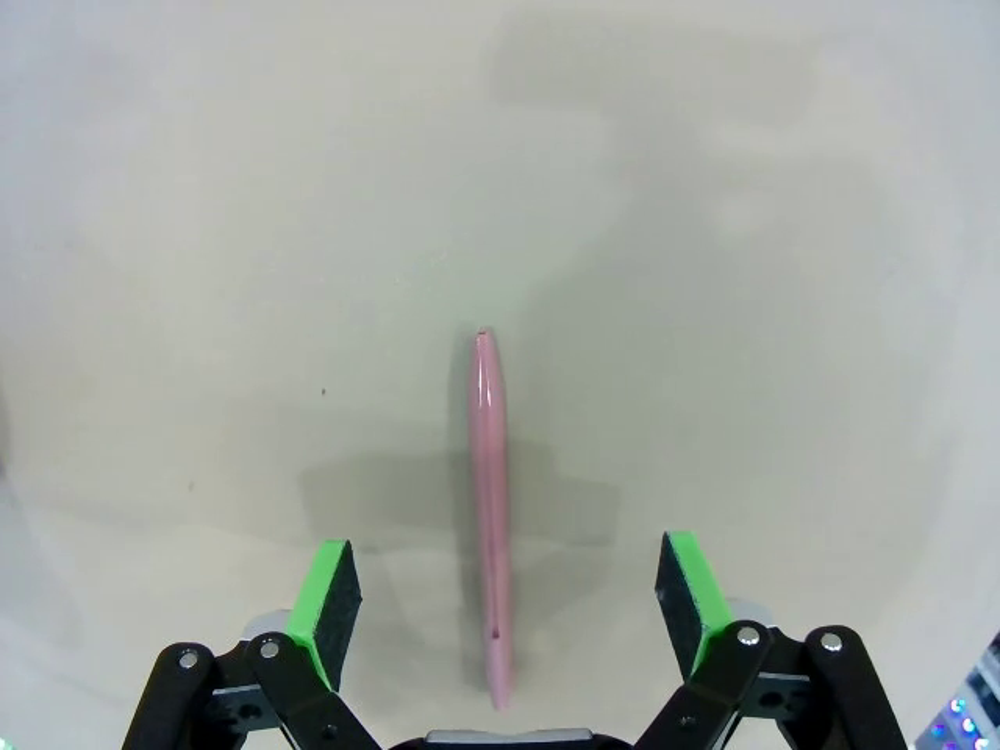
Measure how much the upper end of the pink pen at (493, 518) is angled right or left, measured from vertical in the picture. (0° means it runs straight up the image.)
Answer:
3° left
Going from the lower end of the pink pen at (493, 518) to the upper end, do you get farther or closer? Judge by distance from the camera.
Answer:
closer
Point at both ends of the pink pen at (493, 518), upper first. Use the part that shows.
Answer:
(484, 330) and (502, 707)
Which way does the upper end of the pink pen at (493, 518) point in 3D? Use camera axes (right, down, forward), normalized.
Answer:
(-0.03, -0.94, -0.35)
